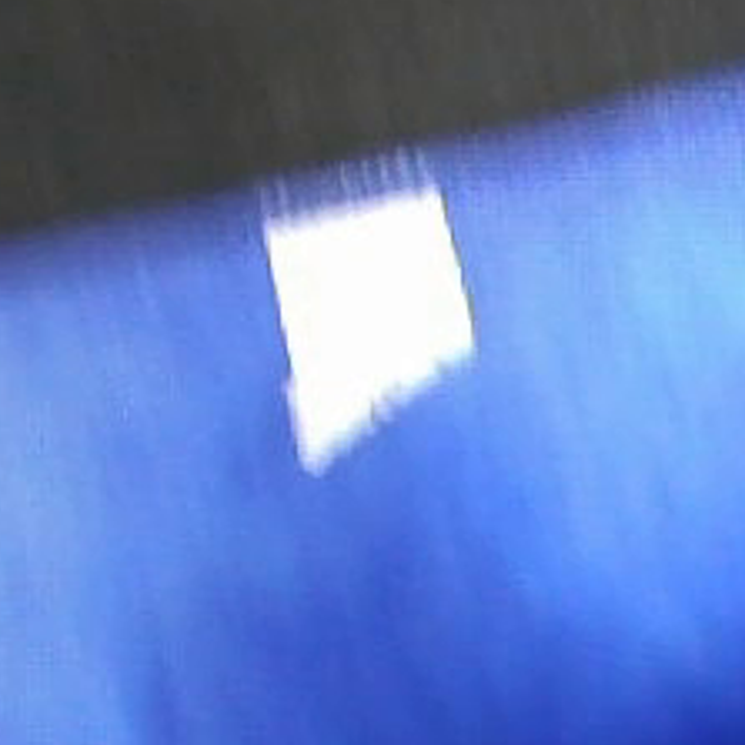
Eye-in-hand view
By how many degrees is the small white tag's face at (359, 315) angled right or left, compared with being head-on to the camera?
6° right
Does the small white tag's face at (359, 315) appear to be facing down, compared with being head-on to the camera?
No
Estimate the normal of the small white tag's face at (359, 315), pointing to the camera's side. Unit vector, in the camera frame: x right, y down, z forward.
(0.11, -0.33, -0.94)
